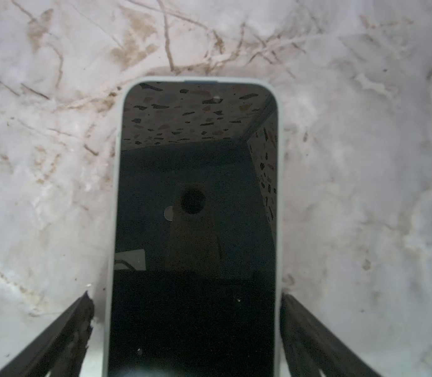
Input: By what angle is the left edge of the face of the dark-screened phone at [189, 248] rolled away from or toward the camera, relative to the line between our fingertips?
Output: away by 2 deg
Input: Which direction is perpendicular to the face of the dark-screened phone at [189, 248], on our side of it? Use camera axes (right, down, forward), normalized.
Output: [0.12, -0.04, -0.99]
